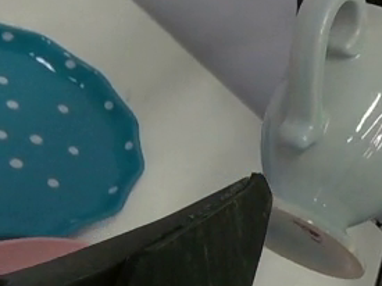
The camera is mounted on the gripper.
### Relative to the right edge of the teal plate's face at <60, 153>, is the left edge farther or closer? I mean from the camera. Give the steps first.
Normal (right, down, forward): (0.51, -0.54, -0.67)
Result: closer

